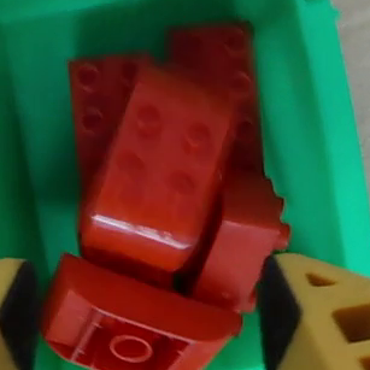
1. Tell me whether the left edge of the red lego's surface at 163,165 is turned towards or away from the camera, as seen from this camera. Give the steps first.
Normal (right, down, forward): x=0.25, y=-0.13, z=-0.96
Result: towards the camera
